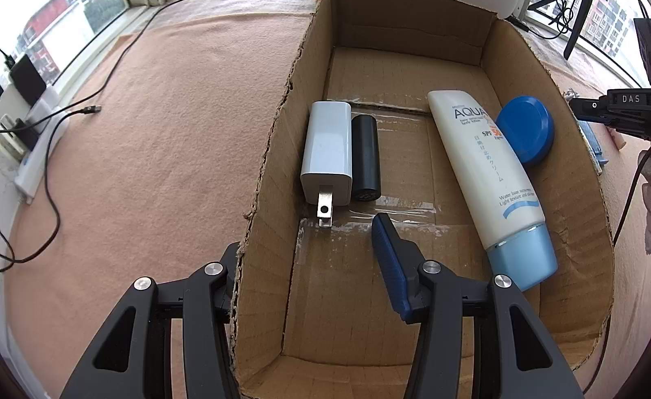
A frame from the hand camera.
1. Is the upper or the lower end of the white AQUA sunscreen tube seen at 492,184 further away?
Upper
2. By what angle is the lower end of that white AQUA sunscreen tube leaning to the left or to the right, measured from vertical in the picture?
21 deg right
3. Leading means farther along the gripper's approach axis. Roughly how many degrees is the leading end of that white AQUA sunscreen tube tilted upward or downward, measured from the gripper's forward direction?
38 deg up
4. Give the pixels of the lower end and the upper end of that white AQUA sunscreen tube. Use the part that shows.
522,291 and 443,83
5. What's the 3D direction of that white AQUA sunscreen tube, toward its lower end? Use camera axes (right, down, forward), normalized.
[0.06, 0.90, -0.44]
